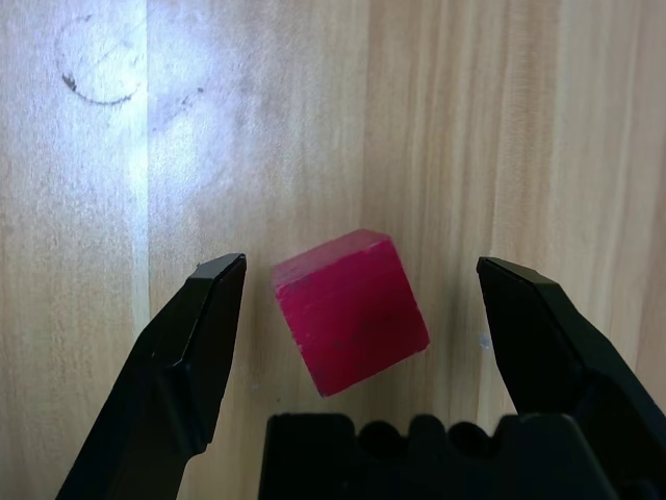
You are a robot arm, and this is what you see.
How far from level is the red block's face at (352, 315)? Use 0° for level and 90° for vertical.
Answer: 1 degree
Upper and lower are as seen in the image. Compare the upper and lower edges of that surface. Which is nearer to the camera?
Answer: The upper edge
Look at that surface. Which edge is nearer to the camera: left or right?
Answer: The left edge
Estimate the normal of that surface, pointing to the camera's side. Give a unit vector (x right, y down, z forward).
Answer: [0.16, 0.12, -0.98]
